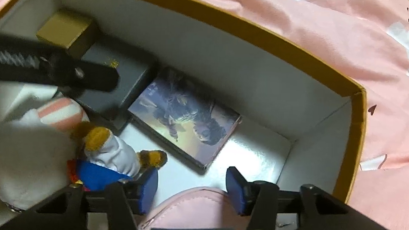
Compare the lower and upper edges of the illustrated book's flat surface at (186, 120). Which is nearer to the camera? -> The lower edge.
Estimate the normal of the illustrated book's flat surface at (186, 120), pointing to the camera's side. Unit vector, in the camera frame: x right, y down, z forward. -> x=0.10, y=-0.38, z=-0.92
